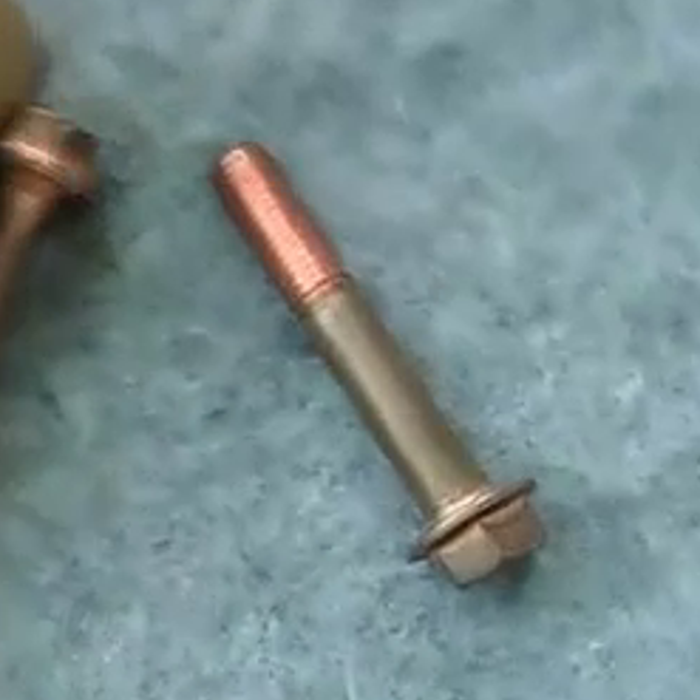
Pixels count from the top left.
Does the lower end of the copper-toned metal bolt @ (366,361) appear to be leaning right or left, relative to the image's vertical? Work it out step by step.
Ends: lower (499,572); upper (232,147)
Result: Right.
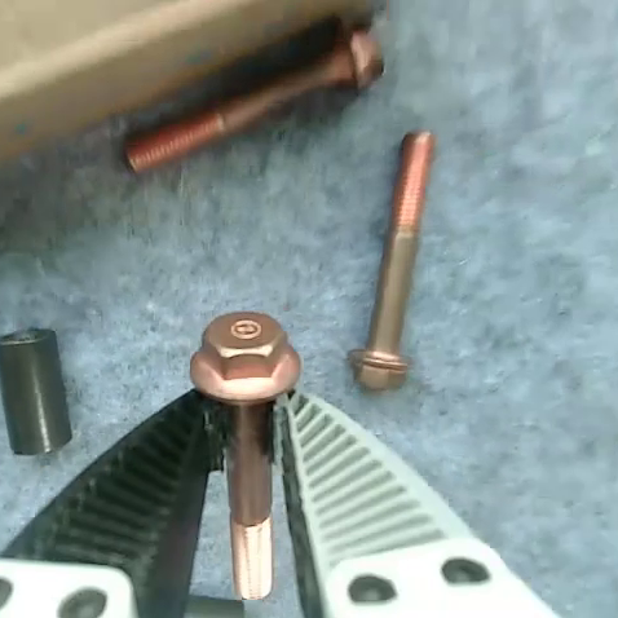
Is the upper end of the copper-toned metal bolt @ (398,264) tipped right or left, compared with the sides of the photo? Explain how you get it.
Ends: upper (421,131); lower (376,389)
Result: Right.
